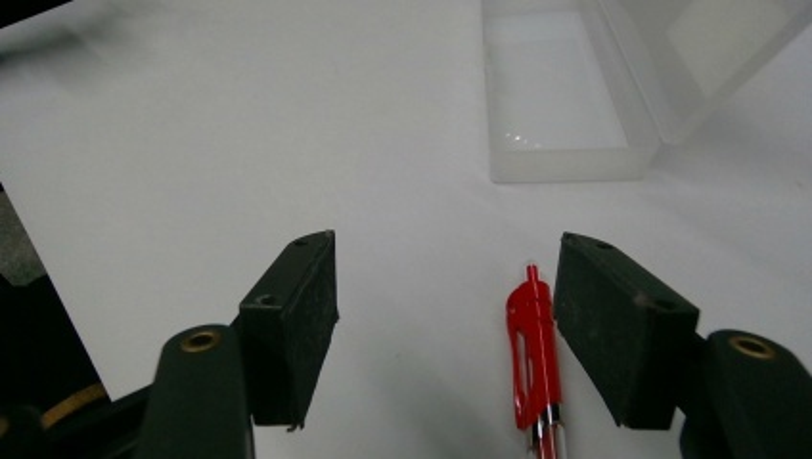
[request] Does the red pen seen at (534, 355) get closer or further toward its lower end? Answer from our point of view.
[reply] closer
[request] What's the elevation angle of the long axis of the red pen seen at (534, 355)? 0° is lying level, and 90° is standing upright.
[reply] 3 degrees
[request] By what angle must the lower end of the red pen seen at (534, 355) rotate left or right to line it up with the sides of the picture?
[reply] turn it left by 4 degrees
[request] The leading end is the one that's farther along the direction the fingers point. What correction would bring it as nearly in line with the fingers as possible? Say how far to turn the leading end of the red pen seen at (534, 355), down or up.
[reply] turn it down by 37 degrees
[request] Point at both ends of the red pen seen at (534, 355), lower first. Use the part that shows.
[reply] (541, 458) and (528, 264)
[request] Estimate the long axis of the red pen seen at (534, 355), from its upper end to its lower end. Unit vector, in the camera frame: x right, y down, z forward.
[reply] [-0.10, 0.82, -0.57]
